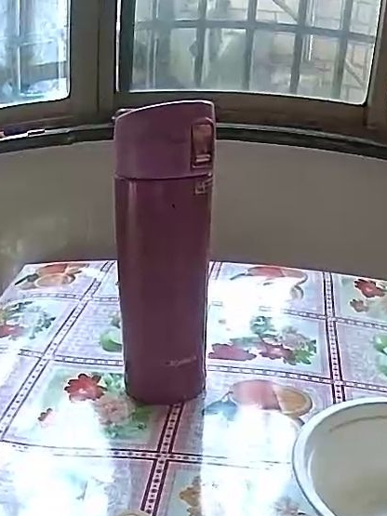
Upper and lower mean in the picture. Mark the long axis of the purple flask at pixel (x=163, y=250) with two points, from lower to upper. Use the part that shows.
(x=162, y=404) and (x=168, y=100)

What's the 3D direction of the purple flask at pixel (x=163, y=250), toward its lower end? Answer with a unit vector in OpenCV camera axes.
x=-0.03, y=0.93, z=0.35

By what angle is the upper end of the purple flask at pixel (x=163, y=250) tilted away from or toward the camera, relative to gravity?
Toward by 1°

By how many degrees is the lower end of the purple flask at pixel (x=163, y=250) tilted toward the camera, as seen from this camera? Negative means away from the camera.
-22

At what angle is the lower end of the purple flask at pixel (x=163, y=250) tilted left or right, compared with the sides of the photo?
Left by 1°

